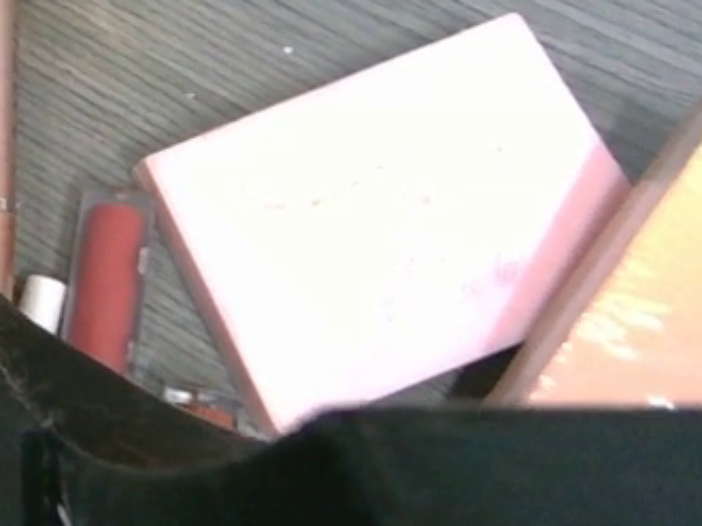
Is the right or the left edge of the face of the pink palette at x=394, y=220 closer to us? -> the left edge
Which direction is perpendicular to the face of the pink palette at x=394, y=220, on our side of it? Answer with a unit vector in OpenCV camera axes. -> (0.39, -0.14, -0.91)
